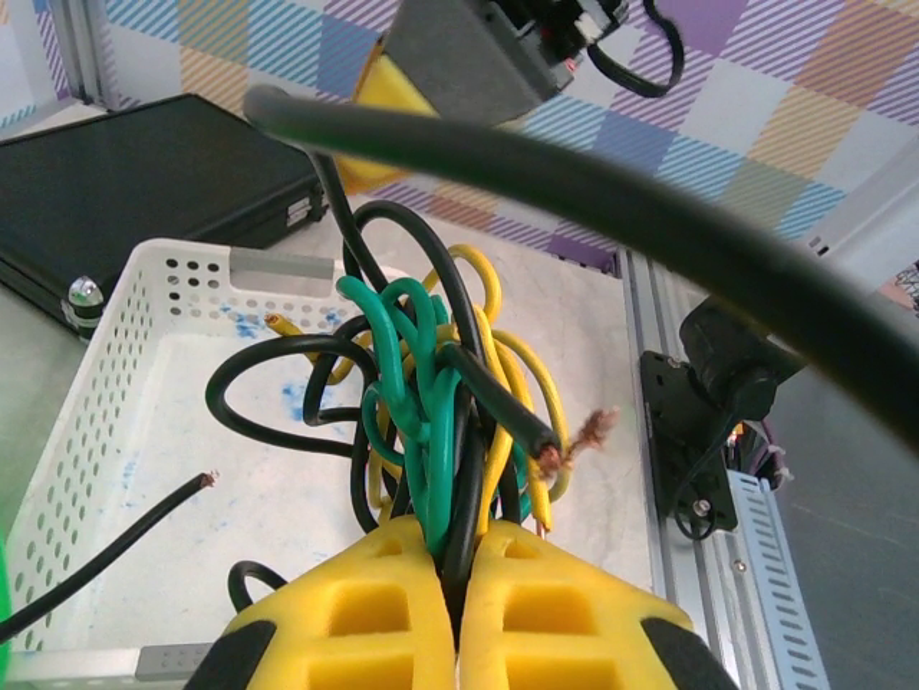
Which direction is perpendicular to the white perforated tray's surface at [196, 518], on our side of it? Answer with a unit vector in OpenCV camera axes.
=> x=0.27, y=-0.70, z=-0.67
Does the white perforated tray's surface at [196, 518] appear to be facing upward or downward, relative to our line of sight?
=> Upward.
